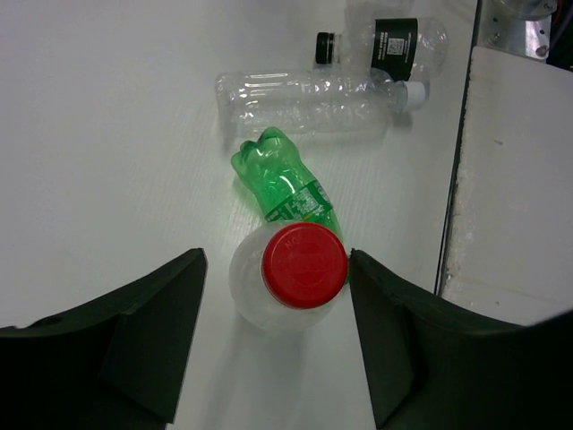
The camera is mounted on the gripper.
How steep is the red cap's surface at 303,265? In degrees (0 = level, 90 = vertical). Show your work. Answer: Normal (right, down, forward): [0.06, -0.24, -0.97]
Up: [0.06, -0.23, -0.97]
Result: 1 degree
